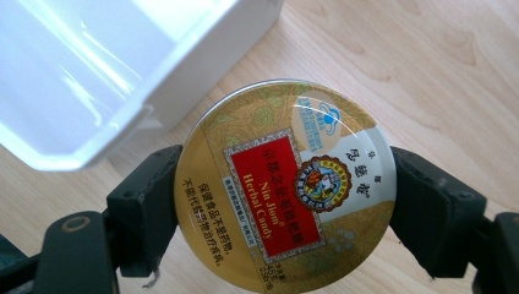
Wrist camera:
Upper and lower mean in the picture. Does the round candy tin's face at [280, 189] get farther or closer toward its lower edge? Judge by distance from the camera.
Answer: Farther
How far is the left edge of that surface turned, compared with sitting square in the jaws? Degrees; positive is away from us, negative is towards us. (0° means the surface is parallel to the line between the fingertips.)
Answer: -1
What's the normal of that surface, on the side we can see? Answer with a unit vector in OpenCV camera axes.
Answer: (0.03, 0.16, -0.99)
